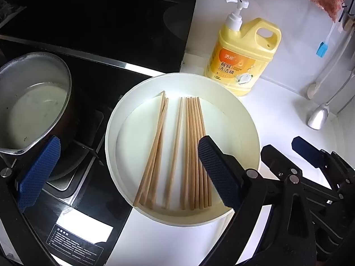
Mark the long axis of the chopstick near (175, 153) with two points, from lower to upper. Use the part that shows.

(164, 208) and (181, 97)

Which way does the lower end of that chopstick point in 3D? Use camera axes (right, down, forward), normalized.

[-0.10, 0.91, -0.41]

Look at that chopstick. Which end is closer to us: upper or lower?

the lower end

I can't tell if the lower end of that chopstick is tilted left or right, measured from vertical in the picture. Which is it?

left

